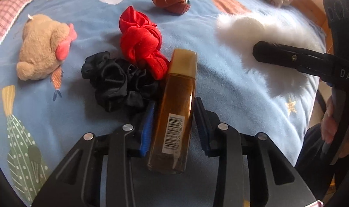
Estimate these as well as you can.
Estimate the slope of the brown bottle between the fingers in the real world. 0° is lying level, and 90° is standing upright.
5 deg.
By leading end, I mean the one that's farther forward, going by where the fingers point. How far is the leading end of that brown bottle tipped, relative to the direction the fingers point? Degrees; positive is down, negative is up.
-40
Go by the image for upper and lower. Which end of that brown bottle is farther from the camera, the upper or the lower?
Upper.
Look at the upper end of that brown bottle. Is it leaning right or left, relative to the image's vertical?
Right.
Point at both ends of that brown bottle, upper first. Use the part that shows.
185,49 and 164,173
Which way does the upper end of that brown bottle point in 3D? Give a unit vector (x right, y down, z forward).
(0.16, -0.93, 0.34)
